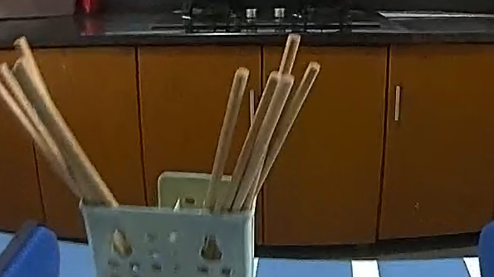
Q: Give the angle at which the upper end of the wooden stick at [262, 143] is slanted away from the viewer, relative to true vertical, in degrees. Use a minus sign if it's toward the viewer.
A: -21
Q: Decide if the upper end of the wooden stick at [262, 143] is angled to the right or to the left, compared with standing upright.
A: To the right.
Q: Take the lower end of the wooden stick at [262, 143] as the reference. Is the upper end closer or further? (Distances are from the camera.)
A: Closer.
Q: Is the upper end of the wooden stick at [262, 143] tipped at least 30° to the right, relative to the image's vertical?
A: No.
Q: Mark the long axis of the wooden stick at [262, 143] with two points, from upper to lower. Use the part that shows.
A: [287, 73] and [237, 213]
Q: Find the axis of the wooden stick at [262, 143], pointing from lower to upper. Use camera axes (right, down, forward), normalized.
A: (0.25, -0.75, -0.61)
